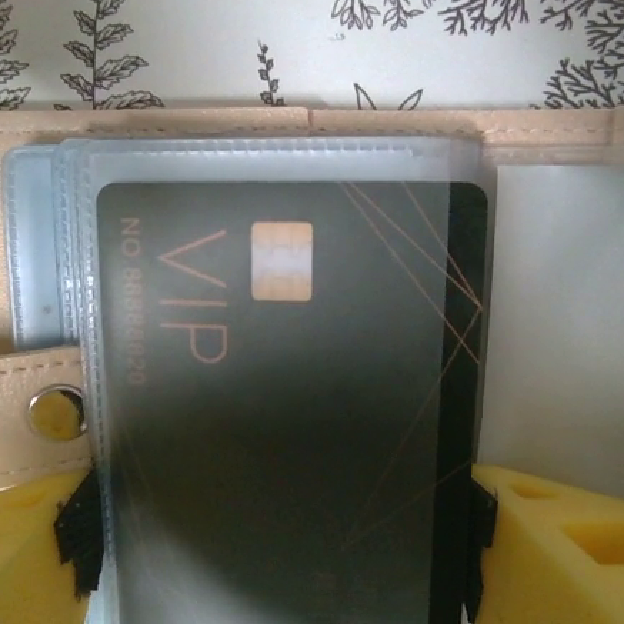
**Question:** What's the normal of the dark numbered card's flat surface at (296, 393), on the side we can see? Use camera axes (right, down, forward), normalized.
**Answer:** [-0.06, 0.19, -0.98]

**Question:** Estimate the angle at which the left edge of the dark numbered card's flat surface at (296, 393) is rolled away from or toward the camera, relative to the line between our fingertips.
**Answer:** Away from the camera by 8°

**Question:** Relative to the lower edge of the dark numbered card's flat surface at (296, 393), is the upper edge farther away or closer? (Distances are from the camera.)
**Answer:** Closer

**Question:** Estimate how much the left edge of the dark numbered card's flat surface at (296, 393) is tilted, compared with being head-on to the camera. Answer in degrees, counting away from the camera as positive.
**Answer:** 5

